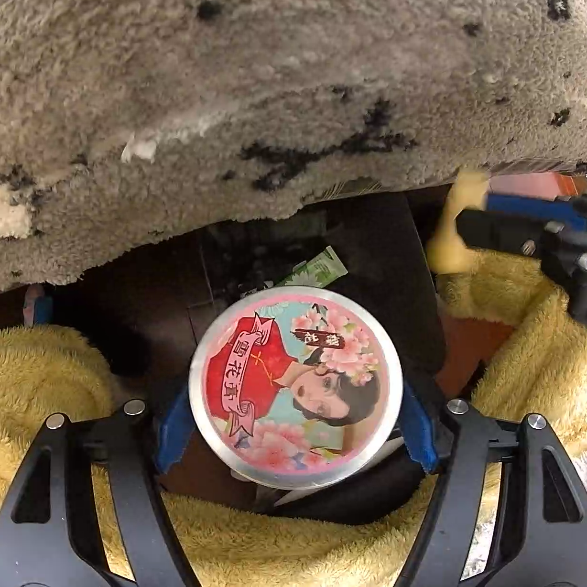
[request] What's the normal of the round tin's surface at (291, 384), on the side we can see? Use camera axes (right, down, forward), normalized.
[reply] (0.00, -0.53, -0.85)
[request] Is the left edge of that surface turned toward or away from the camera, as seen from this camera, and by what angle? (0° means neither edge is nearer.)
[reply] 0°
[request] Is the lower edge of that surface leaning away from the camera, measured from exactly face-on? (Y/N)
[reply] N
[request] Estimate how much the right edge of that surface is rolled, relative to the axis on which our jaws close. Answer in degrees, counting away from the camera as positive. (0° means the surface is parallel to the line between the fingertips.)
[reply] 0
